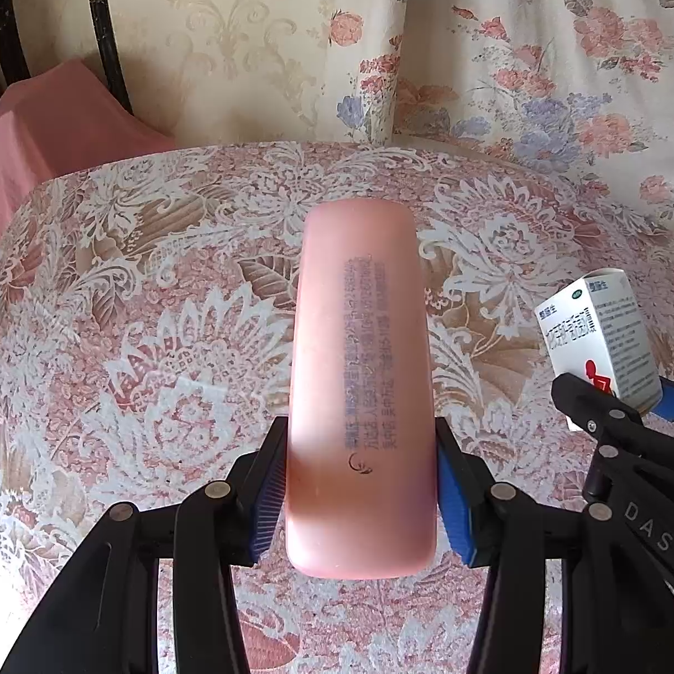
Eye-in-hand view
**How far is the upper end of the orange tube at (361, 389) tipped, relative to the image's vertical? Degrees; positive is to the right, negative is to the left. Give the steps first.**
Ends: upper (360, 199); lower (361, 578)
Result: 0

